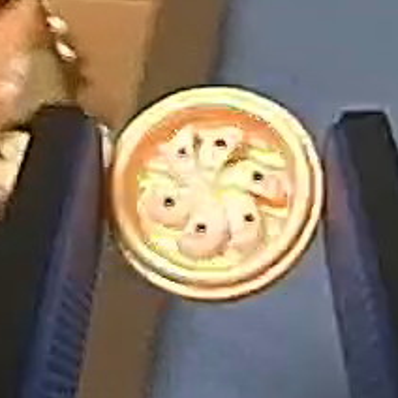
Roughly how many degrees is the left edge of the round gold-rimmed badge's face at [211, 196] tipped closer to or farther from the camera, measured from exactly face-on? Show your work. Normal (right, down, forward): [-0.12, -0.26, -0.96]
Result: farther by 6 degrees
